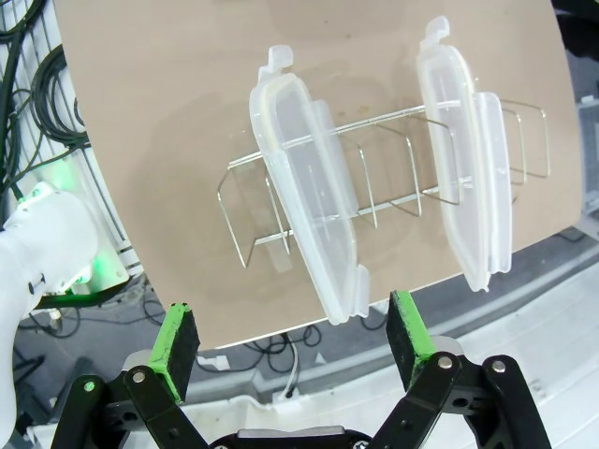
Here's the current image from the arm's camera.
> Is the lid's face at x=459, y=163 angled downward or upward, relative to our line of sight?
downward
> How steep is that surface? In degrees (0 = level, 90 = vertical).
74°
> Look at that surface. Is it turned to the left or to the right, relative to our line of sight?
to the left
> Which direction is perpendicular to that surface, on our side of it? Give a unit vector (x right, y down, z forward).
(-0.94, 0.18, 0.28)
